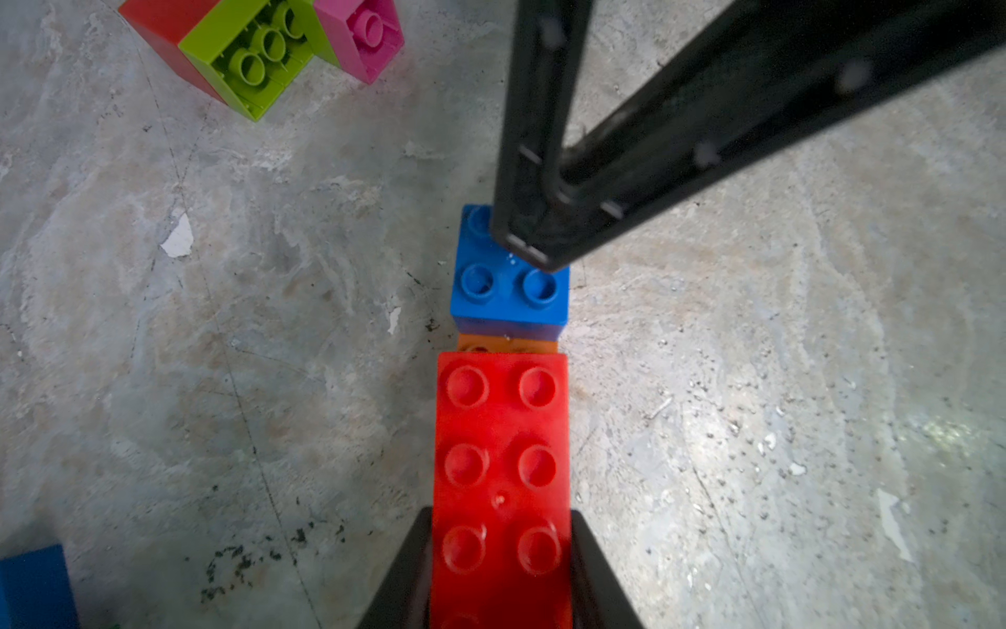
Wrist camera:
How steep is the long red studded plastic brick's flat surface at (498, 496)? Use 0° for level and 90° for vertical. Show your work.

Normal (right, down, forward): [0.02, -0.23, -0.97]
Up: [-0.02, -0.27, -0.96]
Result: 4°

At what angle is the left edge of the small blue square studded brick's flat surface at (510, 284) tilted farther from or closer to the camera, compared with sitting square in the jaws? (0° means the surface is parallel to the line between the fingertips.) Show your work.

Normal (right, down, forward): [-0.05, -0.19, -0.98]
Line between the fingertips: [1.00, 0.00, 0.02]
Result: 3° farther

